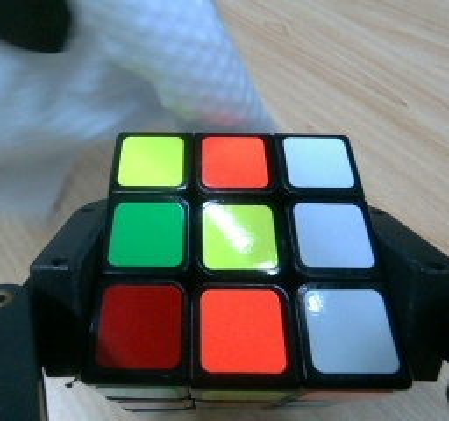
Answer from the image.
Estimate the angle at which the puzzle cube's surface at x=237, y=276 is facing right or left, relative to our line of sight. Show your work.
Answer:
Normal (right, down, forward): (0.07, -0.53, -0.85)
Result: 6 degrees right.
